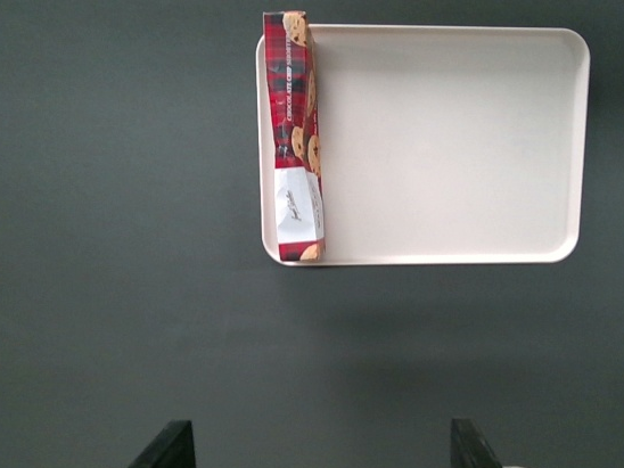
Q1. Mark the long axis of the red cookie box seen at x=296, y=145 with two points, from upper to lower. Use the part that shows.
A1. x=287, y=12 and x=304, y=260

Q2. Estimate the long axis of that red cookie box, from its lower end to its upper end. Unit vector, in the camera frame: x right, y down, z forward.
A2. [-0.06, -1.00, -0.03]

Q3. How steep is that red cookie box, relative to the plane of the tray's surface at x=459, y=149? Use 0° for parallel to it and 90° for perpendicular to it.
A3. 2 degrees.

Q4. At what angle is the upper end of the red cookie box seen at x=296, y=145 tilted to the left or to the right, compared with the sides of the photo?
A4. 4 degrees left.

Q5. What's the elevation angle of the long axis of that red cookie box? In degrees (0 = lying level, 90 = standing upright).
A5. 1 degree.

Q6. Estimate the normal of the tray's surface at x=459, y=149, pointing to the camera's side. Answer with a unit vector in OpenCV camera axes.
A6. [-0.03, 0.06, -1.00]

